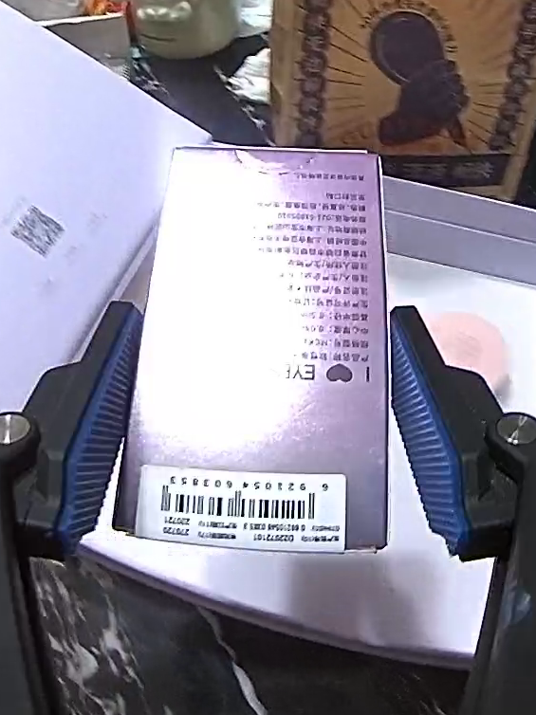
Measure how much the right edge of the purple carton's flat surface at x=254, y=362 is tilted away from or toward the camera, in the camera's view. 0 degrees
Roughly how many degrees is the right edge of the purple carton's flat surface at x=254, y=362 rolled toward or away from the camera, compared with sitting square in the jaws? 0 degrees
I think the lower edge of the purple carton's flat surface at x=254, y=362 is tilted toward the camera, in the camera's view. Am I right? yes
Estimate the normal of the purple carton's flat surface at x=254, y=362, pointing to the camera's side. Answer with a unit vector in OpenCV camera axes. (0.02, -0.29, -0.96)
